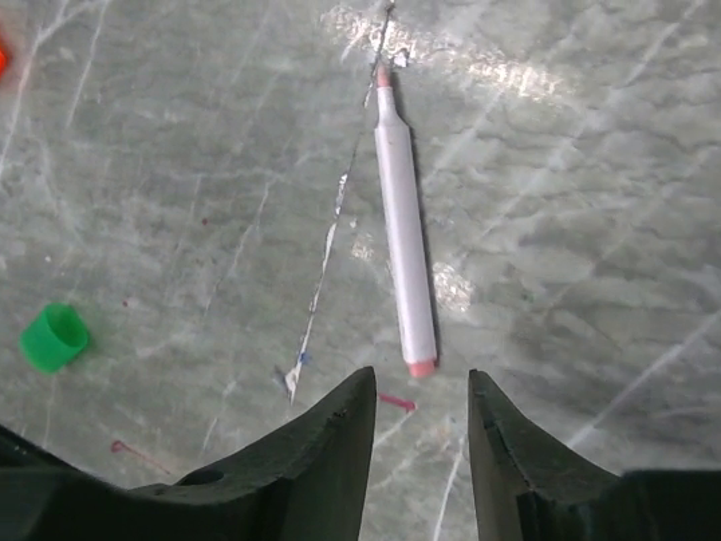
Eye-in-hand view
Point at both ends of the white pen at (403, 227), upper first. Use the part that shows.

(381, 63) and (424, 376)

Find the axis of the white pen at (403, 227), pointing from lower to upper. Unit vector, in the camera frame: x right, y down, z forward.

[-0.15, -0.98, -0.11]

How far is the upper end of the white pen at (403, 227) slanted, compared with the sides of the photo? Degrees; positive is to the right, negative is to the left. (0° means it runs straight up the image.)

-8

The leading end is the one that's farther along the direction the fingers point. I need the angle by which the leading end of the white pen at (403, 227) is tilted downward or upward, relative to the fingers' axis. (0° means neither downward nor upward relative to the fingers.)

53° up

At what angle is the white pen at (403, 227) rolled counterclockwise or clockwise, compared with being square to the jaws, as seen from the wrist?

9° CCW

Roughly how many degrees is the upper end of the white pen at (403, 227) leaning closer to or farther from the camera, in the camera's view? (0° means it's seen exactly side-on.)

3° closer

